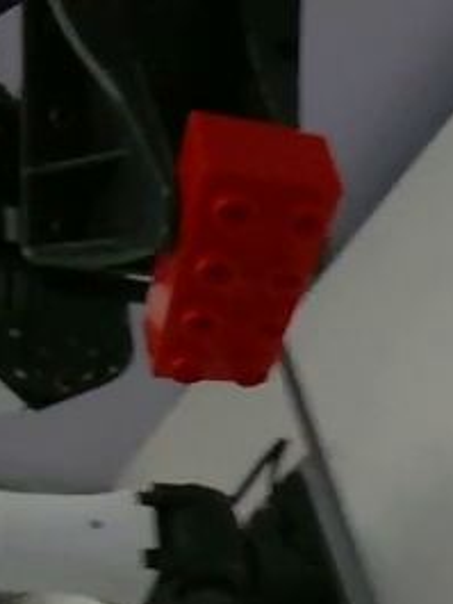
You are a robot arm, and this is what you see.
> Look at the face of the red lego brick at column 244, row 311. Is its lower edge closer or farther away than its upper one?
Farther away.
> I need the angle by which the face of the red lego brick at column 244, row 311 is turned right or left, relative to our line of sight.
3 degrees right.
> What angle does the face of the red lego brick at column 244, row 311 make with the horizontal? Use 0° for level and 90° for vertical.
83 degrees.
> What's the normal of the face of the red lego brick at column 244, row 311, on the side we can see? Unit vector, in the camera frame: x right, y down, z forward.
(0.03, 0.63, -0.78)
